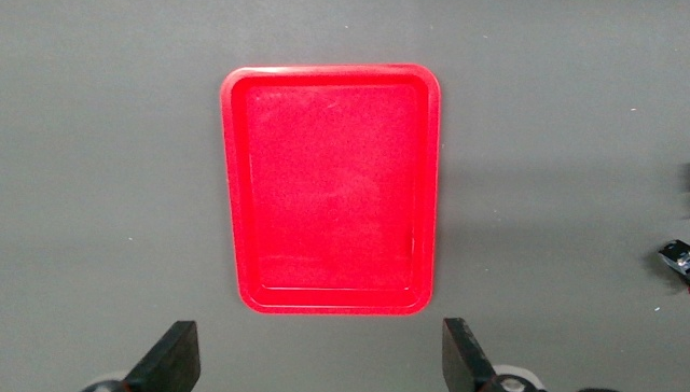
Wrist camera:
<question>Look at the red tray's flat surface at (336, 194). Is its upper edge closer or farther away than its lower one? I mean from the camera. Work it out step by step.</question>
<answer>Normal (right, down, forward): [-0.05, 0.27, -0.96]
Result: closer</answer>
